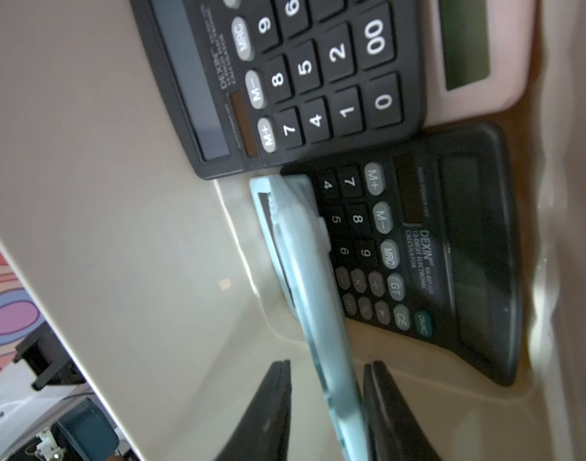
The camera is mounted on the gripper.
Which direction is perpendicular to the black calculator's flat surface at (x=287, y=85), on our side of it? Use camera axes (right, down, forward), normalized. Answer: [-0.55, 0.40, -0.73]
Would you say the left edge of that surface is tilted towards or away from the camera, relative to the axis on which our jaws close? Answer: away from the camera
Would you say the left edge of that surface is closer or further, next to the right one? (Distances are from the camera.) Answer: further
